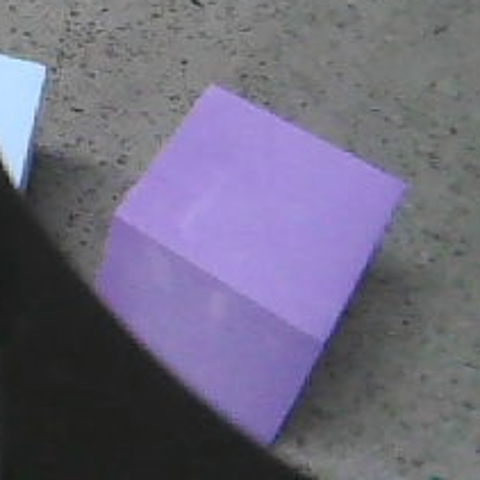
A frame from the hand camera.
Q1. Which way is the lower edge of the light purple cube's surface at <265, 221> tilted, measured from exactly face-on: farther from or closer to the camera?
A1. closer to the camera

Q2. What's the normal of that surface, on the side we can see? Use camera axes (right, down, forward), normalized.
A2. x=0.23, y=-0.55, z=-0.80

